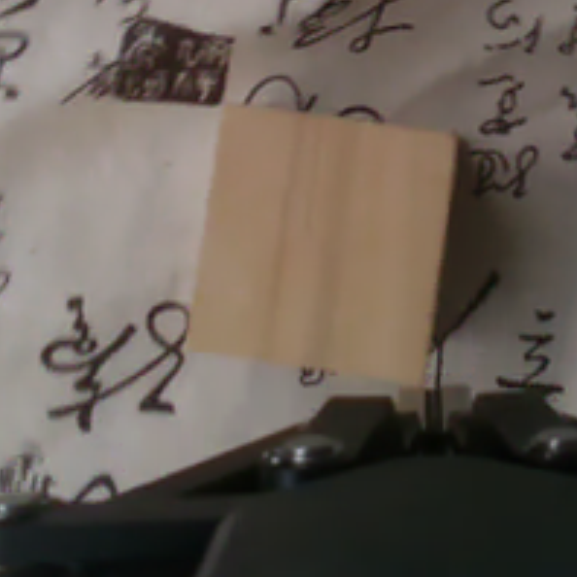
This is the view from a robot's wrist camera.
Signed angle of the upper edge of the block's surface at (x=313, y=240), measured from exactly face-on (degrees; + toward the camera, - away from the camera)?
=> 3
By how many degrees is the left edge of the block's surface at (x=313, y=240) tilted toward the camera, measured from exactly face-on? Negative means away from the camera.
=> -8
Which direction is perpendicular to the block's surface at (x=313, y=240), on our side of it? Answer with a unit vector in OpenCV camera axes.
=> [-0.16, 0.09, -0.98]
